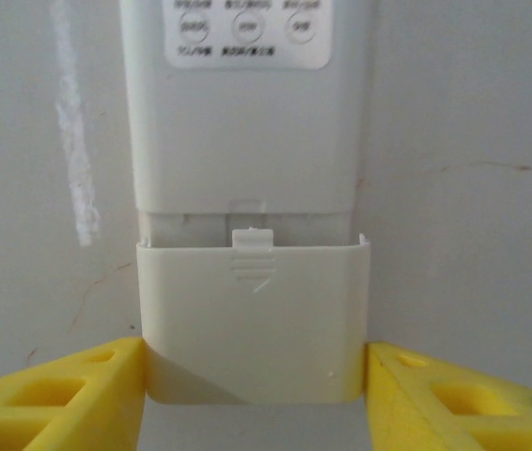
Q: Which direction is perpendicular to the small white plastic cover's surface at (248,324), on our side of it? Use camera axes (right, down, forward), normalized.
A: [0.01, 0.15, -0.99]
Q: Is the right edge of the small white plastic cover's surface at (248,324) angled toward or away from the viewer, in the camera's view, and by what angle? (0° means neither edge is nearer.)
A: 3° toward the viewer
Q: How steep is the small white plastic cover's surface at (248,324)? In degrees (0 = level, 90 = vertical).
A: 9°
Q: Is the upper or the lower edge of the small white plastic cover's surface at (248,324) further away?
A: the lower edge
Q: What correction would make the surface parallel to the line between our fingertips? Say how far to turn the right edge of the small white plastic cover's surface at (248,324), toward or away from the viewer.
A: turn it 1° away from the viewer
